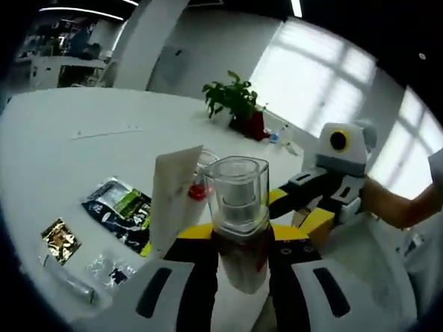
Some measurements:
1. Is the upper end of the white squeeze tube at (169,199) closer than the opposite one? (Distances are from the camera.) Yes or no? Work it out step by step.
Ends: upper (185,140); lower (160,257)
Axis, lower to upper (right, down, forward): [0.36, -0.84, -0.41]
Result: yes
